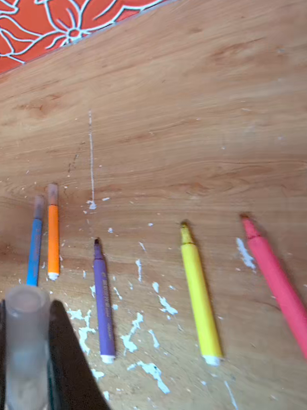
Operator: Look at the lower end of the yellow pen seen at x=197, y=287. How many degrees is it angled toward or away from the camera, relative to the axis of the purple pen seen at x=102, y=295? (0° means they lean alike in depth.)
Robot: 1 degree away.
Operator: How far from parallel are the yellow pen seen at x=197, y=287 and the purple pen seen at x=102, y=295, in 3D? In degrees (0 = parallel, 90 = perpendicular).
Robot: 4 degrees.
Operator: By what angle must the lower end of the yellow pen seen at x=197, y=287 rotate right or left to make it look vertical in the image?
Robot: Turn it 12 degrees left.
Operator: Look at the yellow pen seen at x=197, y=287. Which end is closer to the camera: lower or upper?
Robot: Lower.
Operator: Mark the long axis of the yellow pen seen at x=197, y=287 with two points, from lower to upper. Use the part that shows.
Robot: x=214, y=365 and x=183, y=221
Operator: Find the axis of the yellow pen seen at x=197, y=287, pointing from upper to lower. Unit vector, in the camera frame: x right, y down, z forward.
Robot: [0.12, 0.90, -0.42]
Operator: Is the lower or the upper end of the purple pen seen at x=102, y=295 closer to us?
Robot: Lower.
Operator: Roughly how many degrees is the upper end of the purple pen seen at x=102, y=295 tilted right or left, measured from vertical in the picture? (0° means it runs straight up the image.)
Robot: 5 degrees left.
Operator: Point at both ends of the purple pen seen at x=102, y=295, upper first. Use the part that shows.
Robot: x=97, y=238 and x=109, y=363
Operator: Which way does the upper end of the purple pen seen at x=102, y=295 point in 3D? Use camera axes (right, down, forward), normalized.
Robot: [-0.17, -0.88, 0.43]
